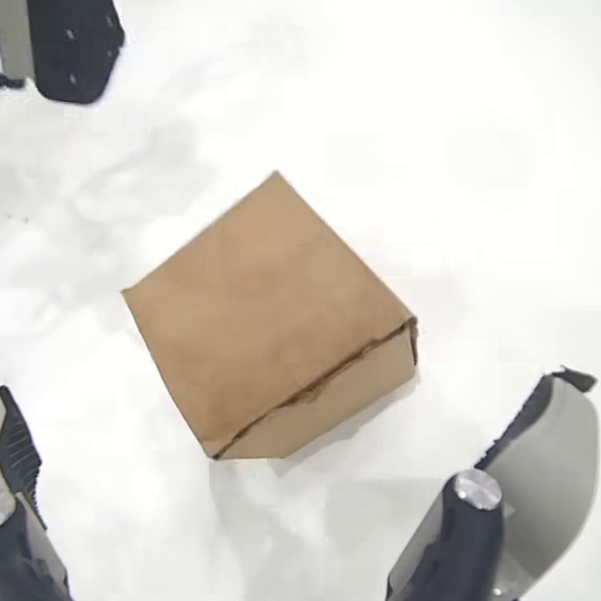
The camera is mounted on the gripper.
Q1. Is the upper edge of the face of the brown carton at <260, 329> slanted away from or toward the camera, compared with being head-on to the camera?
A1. away

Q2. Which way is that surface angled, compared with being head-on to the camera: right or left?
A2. left

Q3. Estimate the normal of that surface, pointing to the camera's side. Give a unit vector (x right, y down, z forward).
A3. x=-0.26, y=-0.34, z=-0.91

